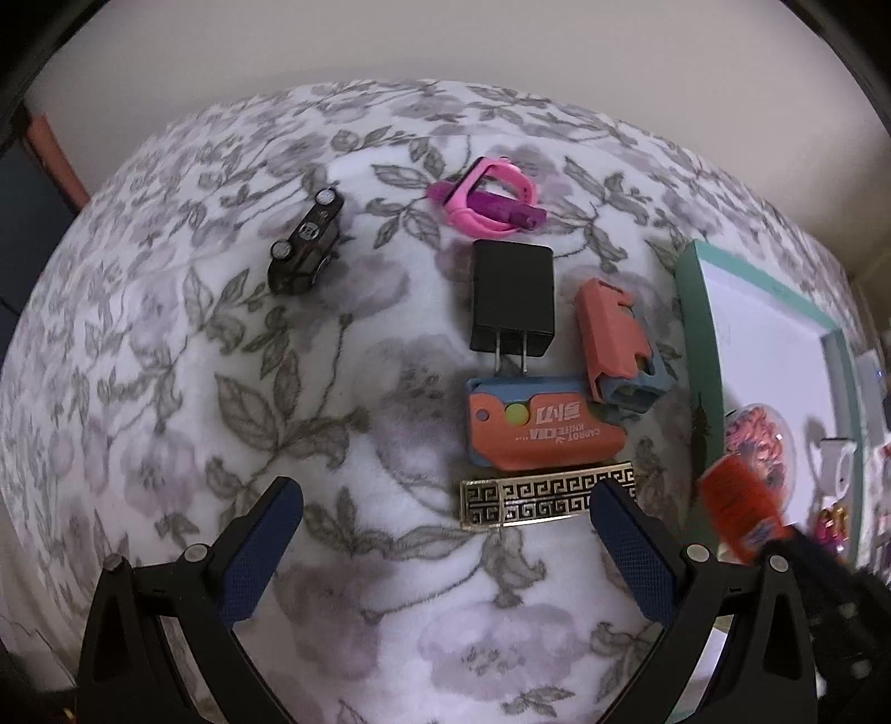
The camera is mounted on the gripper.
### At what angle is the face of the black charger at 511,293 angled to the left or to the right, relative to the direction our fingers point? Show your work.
Normal (right, down, forward): (-0.01, -0.35, -0.94)
Fingers: (-0.01, -0.21, 0.98)
Result: 2 degrees left

